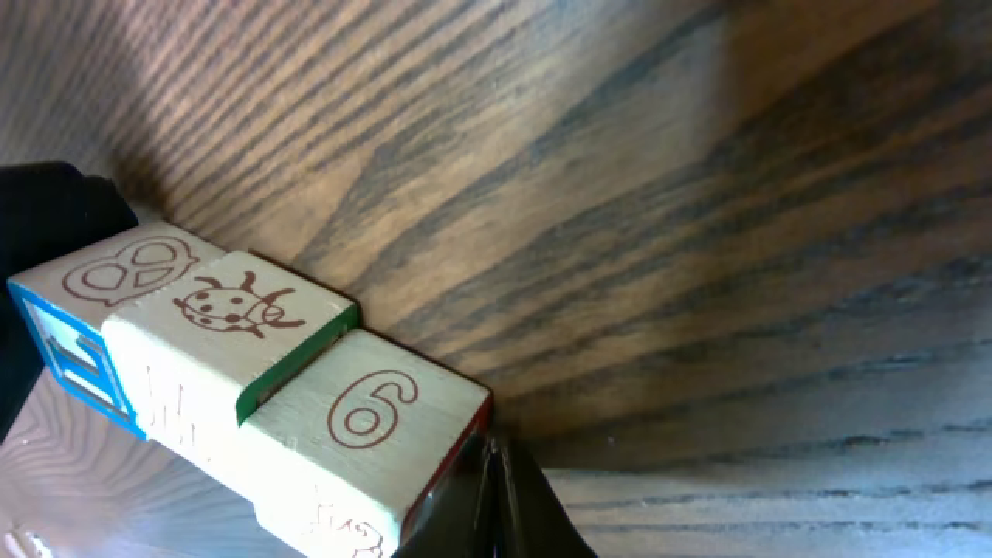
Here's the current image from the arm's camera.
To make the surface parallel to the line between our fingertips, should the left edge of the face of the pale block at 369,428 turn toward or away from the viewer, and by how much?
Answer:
Turn it 7 degrees away from the viewer.
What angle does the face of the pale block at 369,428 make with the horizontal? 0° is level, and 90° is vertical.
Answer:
86 degrees.
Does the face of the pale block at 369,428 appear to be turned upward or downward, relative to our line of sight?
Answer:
Up.
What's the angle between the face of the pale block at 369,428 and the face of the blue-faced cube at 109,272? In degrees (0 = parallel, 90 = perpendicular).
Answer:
1 degree.
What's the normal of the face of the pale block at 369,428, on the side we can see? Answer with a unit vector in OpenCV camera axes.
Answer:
x=0.12, y=-0.76, z=-0.63
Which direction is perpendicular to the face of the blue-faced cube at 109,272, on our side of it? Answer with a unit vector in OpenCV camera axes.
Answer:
x=0.13, y=-0.77, z=-0.63
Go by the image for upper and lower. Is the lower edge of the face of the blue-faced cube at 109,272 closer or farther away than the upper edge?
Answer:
Closer.
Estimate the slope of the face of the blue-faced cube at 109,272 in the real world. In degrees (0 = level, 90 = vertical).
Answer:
87 degrees.
